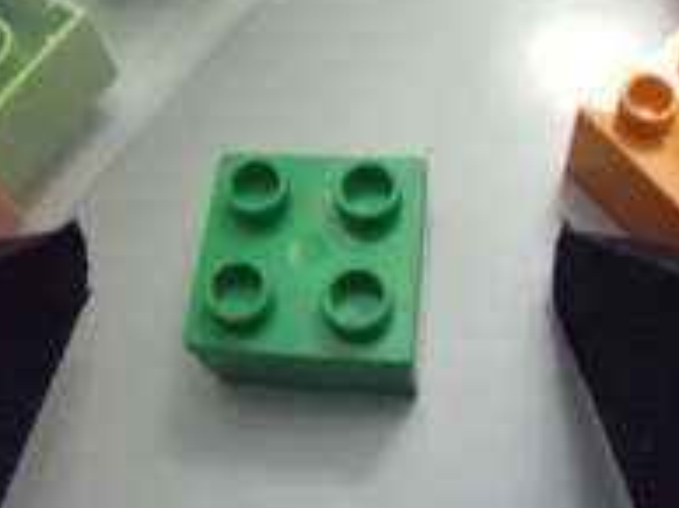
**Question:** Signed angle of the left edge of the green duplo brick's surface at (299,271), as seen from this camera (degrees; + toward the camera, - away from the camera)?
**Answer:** -8

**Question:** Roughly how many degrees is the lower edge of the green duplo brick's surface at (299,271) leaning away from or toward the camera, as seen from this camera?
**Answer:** 20° toward

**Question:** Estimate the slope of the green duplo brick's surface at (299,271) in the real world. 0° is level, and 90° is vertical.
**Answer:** 3°

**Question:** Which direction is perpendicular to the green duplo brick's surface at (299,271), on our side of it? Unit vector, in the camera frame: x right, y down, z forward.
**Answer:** x=-0.09, y=-0.36, z=-0.93

